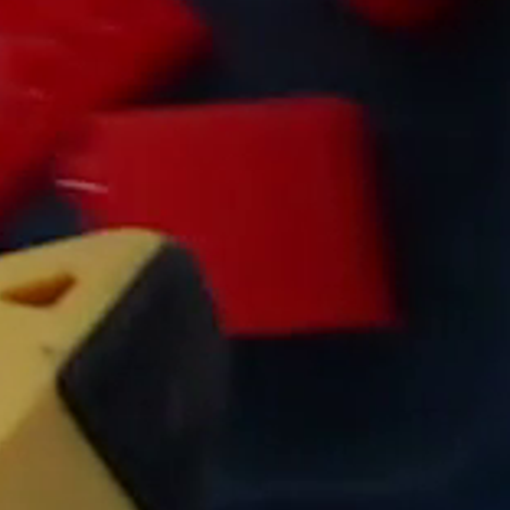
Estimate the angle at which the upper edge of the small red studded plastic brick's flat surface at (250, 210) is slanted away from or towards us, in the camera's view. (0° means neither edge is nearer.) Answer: Away from us by 4 degrees
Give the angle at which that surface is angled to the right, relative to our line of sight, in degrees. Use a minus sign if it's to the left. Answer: -12
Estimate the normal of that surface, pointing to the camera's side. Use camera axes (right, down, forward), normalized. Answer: [-0.21, -0.03, -0.98]
